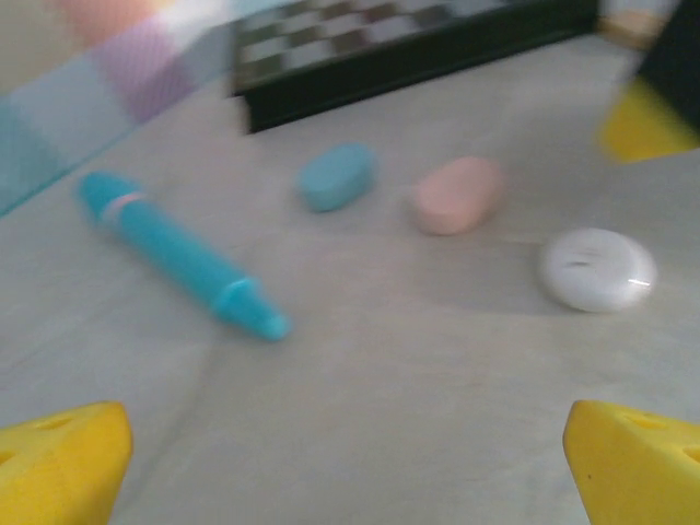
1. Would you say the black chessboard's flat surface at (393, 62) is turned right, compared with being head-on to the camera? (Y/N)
Y
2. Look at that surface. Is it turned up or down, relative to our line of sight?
down
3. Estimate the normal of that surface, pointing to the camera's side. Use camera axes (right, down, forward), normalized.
x=0.14, y=0.68, z=-0.72
